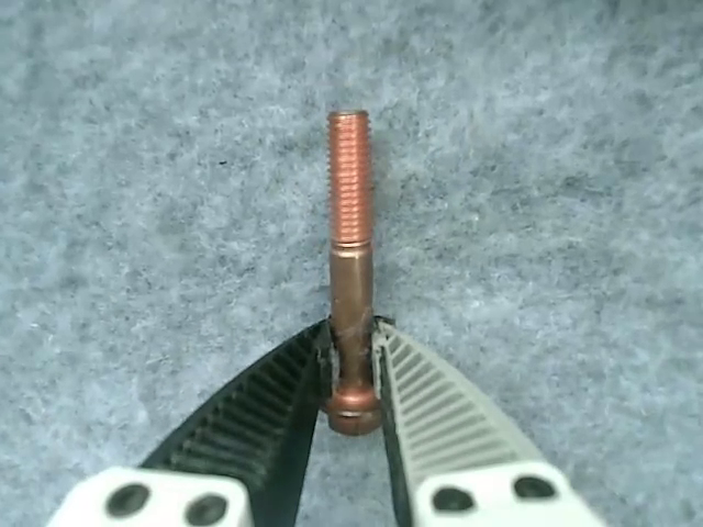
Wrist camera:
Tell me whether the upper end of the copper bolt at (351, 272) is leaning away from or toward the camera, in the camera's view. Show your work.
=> Ends: upper (348, 111); lower (354, 434)
Axis, lower to upper (right, down, forward): [-0.02, -0.96, -0.27]
Result: Toward
